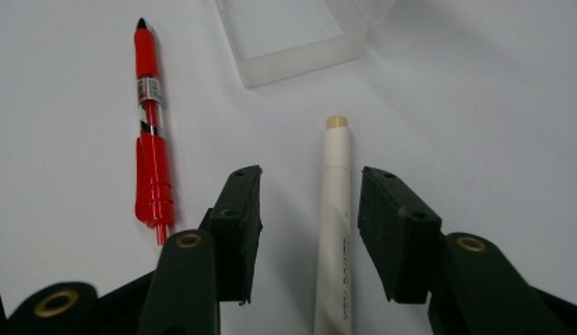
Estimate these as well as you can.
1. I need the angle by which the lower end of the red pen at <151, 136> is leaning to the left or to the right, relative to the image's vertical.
to the right by 4°
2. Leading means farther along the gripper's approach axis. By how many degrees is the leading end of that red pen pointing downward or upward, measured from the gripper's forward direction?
upward by 45°
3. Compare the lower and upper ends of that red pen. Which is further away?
the upper end
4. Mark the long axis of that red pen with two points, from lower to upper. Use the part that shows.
<158, 245> and <144, 18>
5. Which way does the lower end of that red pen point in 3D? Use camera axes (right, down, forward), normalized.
[0.25, 0.87, -0.43]
